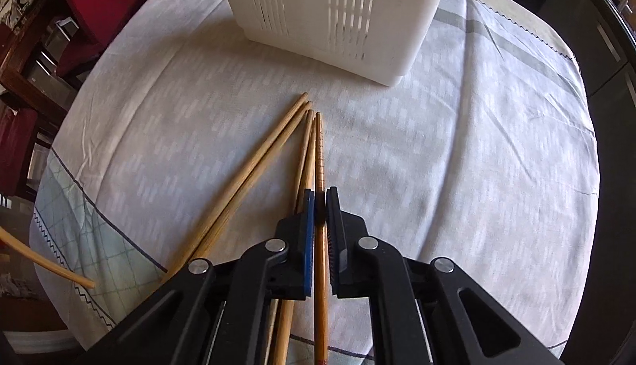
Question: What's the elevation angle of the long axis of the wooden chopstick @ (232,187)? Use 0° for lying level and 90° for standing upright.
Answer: 0°

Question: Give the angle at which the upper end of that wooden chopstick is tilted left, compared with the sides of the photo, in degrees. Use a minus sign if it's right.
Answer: -37

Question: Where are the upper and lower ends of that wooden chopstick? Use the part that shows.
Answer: (307,93) and (165,283)

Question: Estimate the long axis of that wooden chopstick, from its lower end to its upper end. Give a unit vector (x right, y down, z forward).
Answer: [0.57, -0.81, 0.14]

